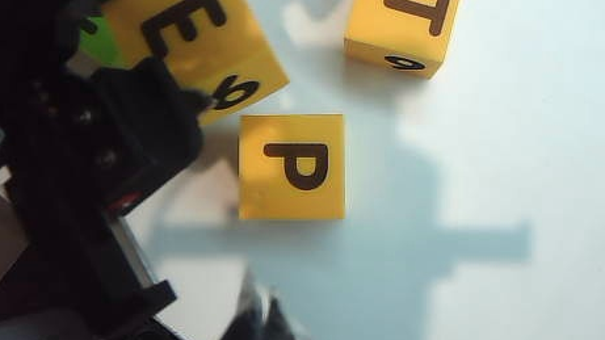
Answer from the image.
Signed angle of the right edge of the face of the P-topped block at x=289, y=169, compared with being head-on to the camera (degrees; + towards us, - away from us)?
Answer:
5
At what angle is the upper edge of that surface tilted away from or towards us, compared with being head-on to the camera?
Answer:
1 deg away.
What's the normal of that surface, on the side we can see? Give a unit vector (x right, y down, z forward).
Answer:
[-0.07, -0.01, -1.00]
